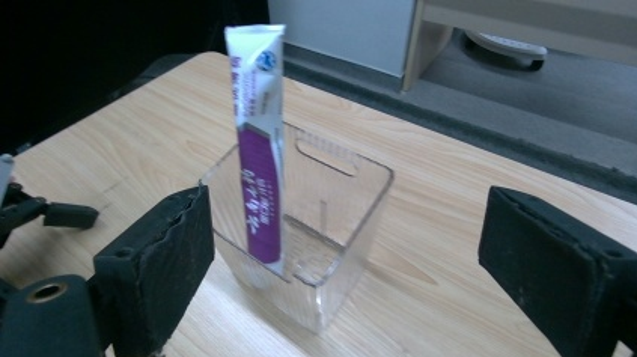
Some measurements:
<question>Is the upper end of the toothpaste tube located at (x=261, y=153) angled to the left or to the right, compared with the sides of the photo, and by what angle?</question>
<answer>left by 2 degrees</answer>
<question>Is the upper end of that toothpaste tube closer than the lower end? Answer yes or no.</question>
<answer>yes</answer>
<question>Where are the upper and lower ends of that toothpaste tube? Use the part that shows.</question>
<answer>(x=257, y=25) and (x=265, y=273)</answer>
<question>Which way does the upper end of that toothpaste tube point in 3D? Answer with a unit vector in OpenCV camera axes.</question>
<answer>(0.03, -0.94, -0.33)</answer>
